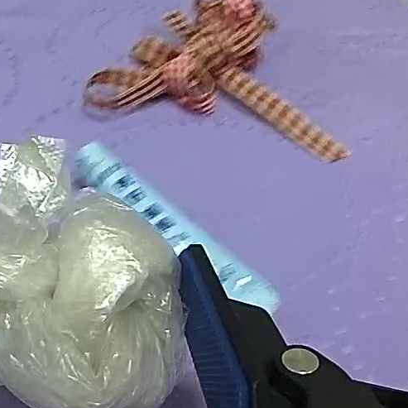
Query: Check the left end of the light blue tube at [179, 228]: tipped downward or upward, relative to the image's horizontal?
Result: Up.
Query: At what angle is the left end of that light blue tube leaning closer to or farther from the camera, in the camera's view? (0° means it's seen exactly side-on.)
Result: 11° farther.
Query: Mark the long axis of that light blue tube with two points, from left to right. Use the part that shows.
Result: [80, 148] and [277, 307]
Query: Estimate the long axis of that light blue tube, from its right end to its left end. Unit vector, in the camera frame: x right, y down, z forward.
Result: [-0.78, -0.60, 0.17]
